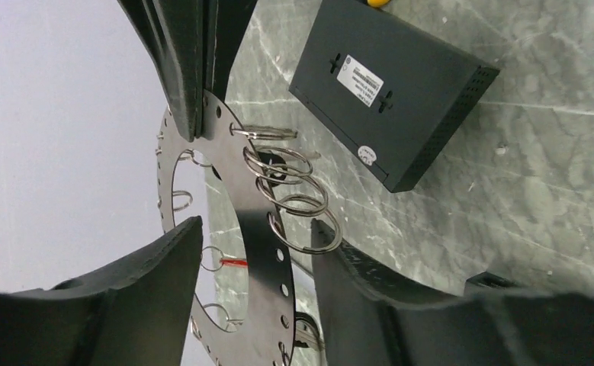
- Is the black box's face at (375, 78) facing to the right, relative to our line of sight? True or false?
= false
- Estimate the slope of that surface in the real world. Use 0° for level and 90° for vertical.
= 0 deg
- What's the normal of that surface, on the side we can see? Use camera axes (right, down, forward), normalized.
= (-0.79, 0.07, -0.61)
